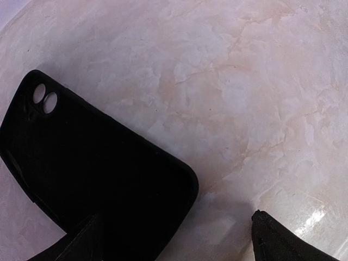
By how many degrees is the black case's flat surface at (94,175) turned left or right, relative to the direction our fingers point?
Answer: Left by 6°
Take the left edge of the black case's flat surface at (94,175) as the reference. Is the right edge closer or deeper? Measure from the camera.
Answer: Closer
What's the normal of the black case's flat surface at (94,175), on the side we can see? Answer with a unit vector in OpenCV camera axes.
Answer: [-0.09, -0.14, -0.99]
